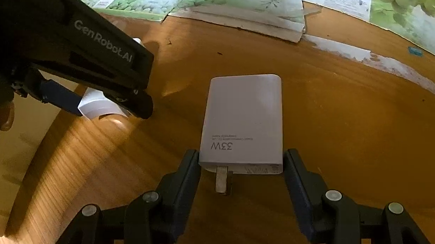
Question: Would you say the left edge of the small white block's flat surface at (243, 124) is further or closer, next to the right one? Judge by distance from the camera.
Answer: Further

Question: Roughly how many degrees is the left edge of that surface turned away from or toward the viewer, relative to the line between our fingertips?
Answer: 11 deg away

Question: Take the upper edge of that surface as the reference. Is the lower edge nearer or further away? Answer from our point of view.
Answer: Nearer

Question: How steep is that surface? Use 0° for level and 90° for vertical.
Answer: 3 deg

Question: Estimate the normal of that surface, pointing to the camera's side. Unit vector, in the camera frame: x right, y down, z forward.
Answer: [-0.28, -0.44, -0.85]

